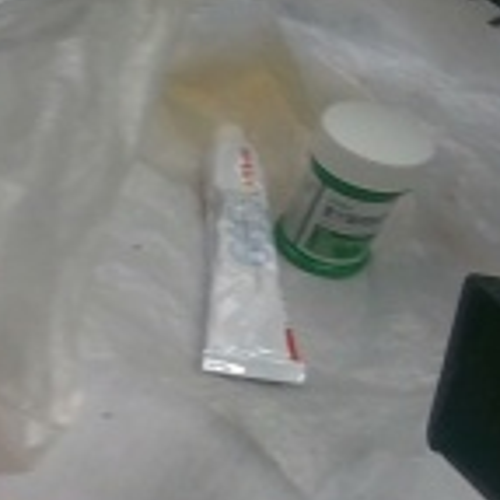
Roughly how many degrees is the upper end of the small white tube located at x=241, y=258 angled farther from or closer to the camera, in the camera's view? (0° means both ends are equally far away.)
43 deg farther.

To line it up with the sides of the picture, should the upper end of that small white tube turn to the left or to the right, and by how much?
Turn it 5 deg right.

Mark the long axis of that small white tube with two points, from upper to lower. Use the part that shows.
x=230, y=126 and x=252, y=387

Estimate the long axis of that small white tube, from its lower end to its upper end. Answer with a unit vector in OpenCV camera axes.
[-0.08, -0.74, 0.67]

